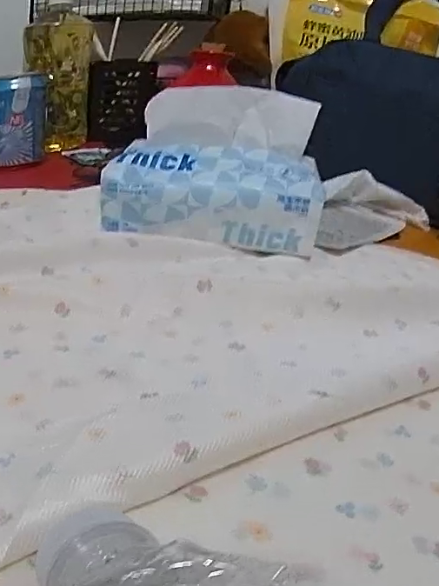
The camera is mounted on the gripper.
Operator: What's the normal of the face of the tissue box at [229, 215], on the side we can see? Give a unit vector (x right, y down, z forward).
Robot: [-0.06, 0.37, -0.93]
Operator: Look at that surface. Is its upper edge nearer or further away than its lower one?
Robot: nearer
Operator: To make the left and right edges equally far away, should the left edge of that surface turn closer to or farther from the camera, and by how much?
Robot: turn it closer to the camera by 2 deg
